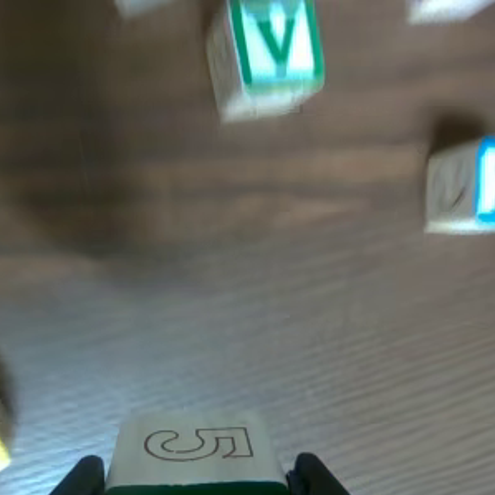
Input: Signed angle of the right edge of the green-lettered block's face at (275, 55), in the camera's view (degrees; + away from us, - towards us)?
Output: 23
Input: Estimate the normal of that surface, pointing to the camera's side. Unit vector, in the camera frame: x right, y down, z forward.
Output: (0.33, -0.02, -0.94)
